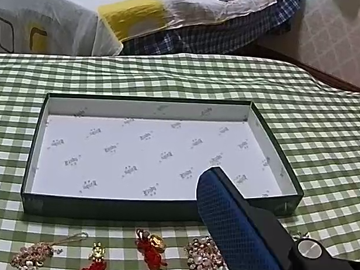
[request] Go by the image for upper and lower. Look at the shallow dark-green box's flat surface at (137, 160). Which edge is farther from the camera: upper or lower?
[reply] upper
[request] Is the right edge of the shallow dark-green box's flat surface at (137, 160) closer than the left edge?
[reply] no
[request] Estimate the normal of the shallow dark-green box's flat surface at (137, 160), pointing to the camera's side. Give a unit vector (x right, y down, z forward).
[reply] [0.18, -0.79, -0.59]
